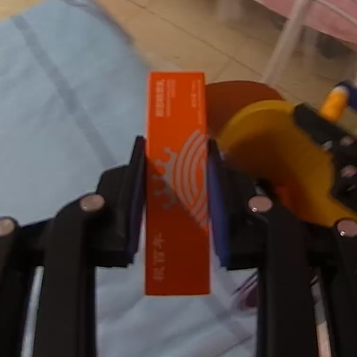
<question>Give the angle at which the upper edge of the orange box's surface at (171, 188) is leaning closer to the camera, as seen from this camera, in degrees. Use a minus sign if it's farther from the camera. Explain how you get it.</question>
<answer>Normal (right, down, forward): x=0.08, y=-0.14, z=-0.99
Result: -6</answer>
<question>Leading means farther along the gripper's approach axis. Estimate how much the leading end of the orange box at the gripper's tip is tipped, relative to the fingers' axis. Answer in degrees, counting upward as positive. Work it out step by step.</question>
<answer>Ends: upper (176, 71); lower (177, 295)
Axis, lower to upper (right, down, forward): x=-0.01, y=-0.99, z=0.14
Fingers: x=-0.02, y=-0.57, z=0.82
Result: 48</answer>
